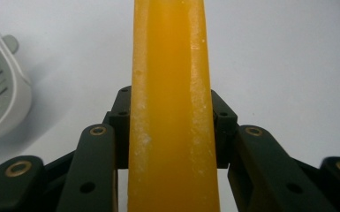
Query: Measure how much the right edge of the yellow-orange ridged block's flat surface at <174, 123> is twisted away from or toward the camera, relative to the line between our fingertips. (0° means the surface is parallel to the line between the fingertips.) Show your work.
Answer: Normal (right, down, forward): (0.06, -0.23, -0.97)
Line between the fingertips: (1.00, 0.00, 0.09)
Result: 1° toward the camera
